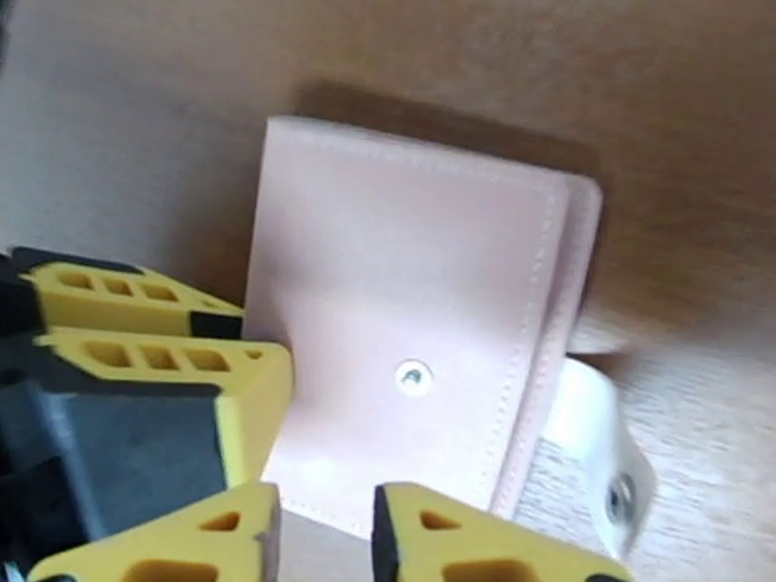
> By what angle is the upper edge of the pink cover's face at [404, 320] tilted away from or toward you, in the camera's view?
Toward me by 18 deg.
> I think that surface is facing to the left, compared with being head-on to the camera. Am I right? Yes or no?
Yes.
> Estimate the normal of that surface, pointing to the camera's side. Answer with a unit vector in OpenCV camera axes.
[-0.31, 0.25, -0.92]
